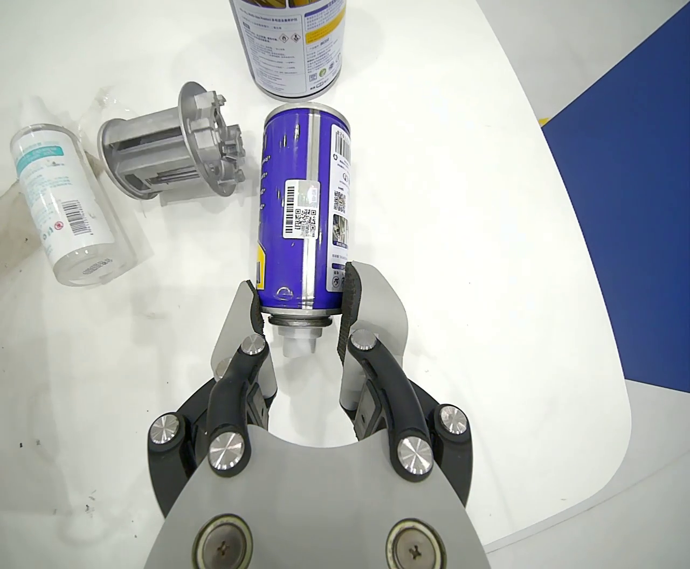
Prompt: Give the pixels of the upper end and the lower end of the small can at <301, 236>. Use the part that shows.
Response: <304, 101> and <298, 356>

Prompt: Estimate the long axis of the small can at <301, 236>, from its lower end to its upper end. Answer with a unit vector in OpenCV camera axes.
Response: (0.03, -1.00, -0.04)

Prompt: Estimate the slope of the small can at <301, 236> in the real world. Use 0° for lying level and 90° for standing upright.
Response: 6 deg

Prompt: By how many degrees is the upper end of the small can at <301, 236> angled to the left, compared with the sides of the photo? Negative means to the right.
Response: -1

